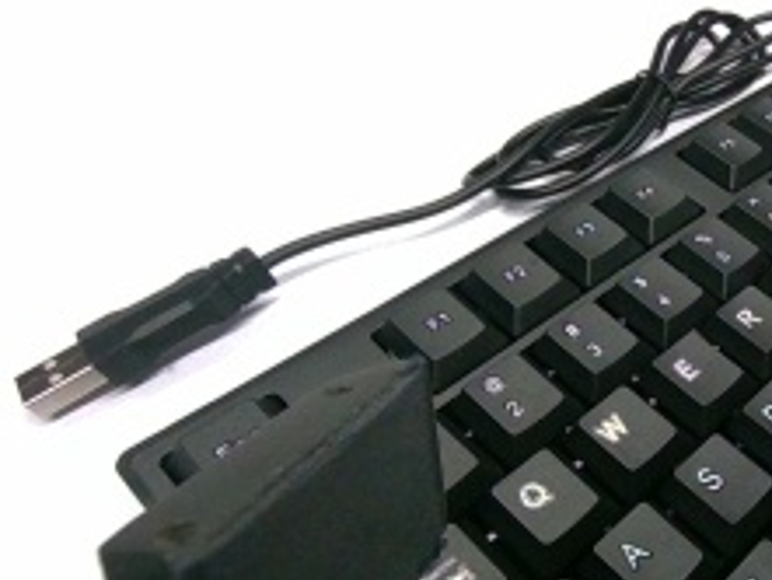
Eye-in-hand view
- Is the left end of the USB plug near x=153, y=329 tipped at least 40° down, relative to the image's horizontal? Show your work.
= Ends: left x=23, y=404; right x=263, y=265
Result: No
